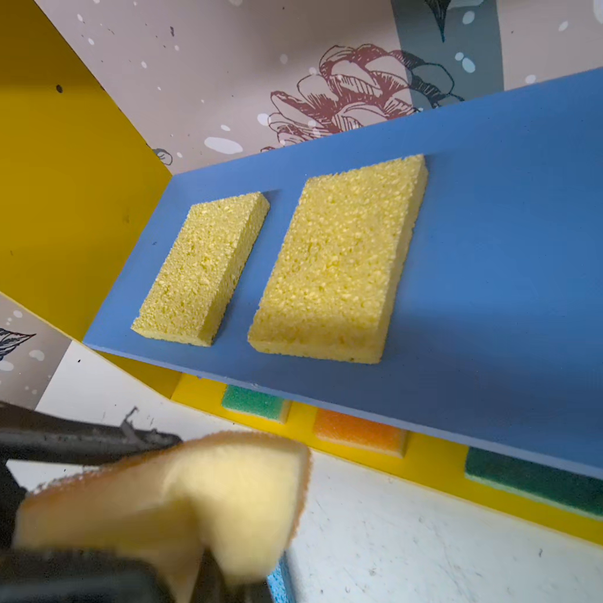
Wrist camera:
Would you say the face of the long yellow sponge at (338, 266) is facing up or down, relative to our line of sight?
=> Up
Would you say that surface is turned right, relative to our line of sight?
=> No
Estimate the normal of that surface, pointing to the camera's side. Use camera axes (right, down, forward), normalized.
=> [-0.42, -0.55, -0.73]
